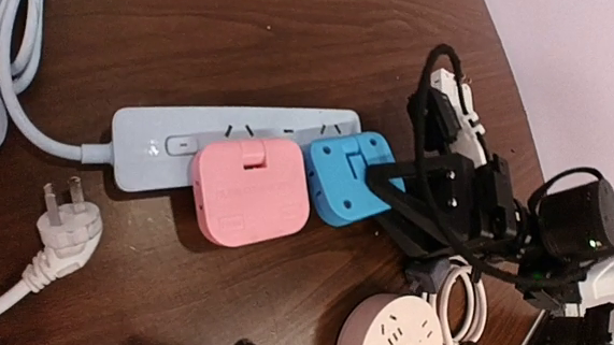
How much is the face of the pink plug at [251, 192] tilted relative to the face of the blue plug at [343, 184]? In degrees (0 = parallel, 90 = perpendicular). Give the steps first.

Normal (right, down, forward): (0.58, -0.13, -0.80)
Other normal: (0.44, -0.36, -0.82)
Result: 15°

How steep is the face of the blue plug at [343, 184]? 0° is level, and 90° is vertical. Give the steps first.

Normal (right, down, forward): (0.44, -0.36, -0.82)
Up: (0.56, -0.18, -0.81)
Result: 12°

